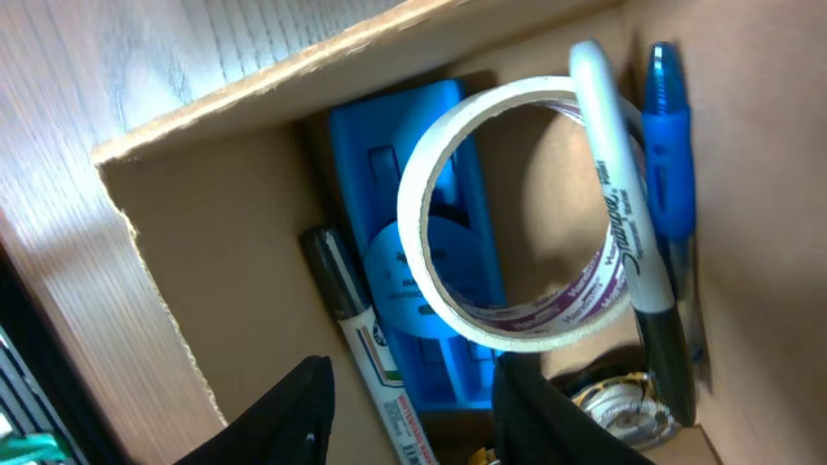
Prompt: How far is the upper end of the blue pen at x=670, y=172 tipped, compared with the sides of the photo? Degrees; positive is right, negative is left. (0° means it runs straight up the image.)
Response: -4

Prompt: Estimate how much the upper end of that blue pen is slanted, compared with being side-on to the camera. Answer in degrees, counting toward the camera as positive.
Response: 30

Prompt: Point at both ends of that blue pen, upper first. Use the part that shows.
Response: x=660, y=42 and x=678, y=297

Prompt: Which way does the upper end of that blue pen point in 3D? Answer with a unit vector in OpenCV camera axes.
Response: x=-0.34, y=-0.82, z=-0.47

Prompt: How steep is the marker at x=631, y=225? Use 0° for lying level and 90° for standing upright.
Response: 6°

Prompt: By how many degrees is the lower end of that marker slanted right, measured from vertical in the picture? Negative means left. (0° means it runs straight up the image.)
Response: 15

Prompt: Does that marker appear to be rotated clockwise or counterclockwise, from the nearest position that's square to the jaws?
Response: Counterclockwise

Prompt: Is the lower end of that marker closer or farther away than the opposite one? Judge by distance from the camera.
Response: Farther away

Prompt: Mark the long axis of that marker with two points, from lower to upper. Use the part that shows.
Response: x=685, y=425 and x=581, y=42

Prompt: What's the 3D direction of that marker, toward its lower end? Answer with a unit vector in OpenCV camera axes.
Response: x=0.40, y=0.86, z=0.32

